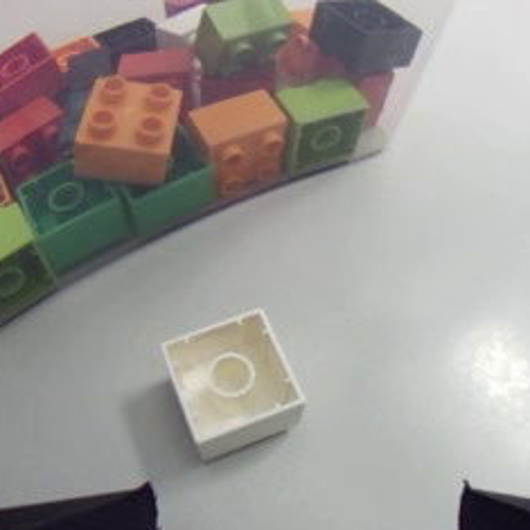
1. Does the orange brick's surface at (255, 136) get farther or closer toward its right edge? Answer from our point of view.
Farther
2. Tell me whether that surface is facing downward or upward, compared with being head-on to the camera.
Down
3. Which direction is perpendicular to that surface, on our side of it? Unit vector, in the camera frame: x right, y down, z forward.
x=0.49, y=0.75, z=-0.45
